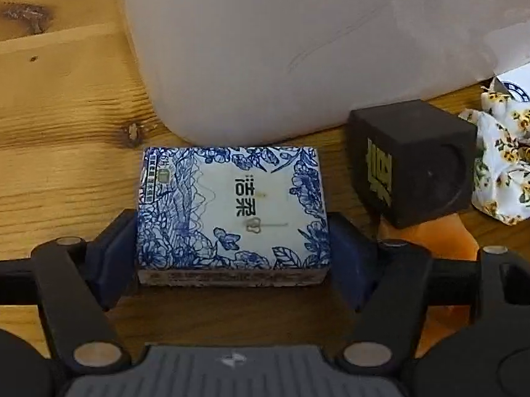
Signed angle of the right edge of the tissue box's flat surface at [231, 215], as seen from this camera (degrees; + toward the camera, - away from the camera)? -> 0
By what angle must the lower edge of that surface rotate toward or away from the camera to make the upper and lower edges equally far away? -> turn it away from the camera by 23°
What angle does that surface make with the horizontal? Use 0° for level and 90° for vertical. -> 2°
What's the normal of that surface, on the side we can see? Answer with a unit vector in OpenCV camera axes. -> [0.07, -0.42, -0.90]
